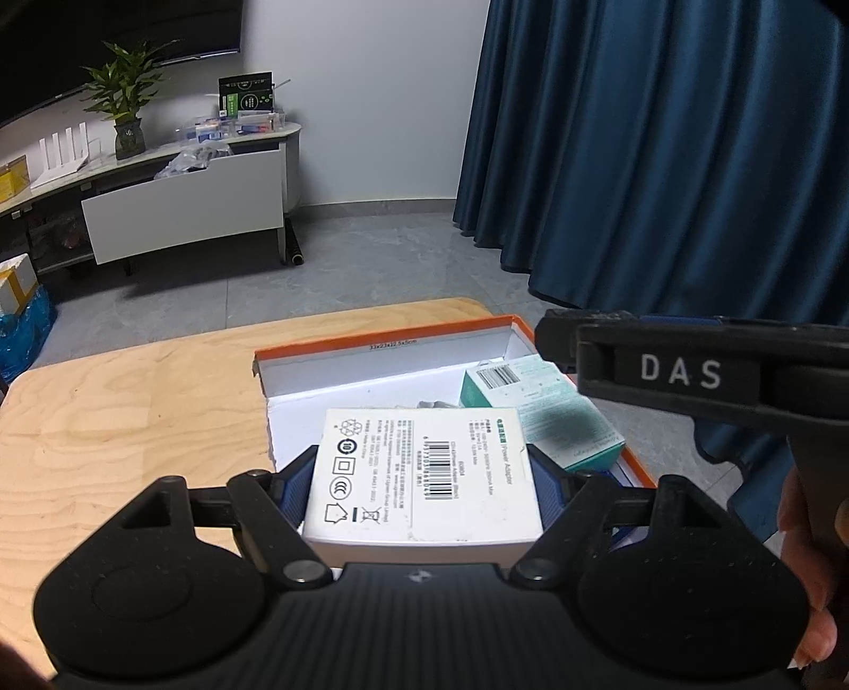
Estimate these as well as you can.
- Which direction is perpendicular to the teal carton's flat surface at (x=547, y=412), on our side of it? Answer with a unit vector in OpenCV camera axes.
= x=0.08, y=-0.80, z=-0.59
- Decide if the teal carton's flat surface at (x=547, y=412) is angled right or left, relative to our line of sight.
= right
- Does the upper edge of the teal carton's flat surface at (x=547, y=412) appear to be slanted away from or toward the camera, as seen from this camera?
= away
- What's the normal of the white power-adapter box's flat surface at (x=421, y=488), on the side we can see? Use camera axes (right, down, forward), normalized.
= x=-0.01, y=-0.80, z=-0.60
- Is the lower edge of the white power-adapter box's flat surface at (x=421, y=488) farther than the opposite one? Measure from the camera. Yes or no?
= no
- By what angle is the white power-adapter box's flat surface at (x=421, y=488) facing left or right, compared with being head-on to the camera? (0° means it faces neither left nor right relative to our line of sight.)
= 1° left
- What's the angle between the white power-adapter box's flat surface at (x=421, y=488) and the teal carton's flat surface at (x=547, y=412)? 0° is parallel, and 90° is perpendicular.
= 5°
